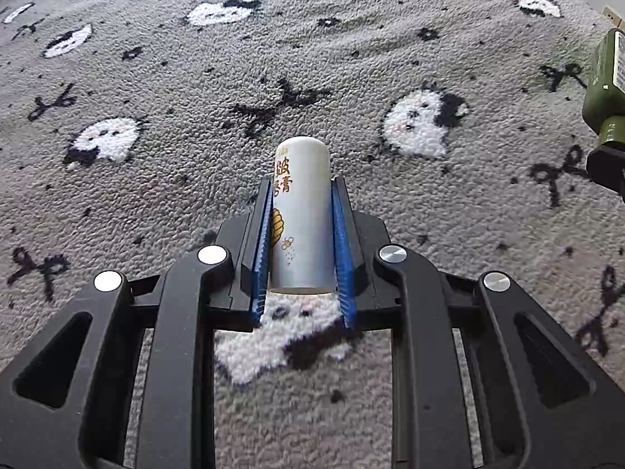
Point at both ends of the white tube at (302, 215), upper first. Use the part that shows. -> (302, 136) and (302, 293)
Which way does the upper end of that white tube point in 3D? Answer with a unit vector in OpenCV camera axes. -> (-0.01, -0.92, 0.39)
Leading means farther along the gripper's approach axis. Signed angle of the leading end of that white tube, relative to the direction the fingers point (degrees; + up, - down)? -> 30
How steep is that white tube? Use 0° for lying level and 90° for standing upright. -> 2 degrees
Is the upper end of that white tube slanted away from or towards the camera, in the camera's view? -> Away
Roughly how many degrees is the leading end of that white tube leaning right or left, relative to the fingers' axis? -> 0 degrees
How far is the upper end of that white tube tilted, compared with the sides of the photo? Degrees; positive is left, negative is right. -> 0
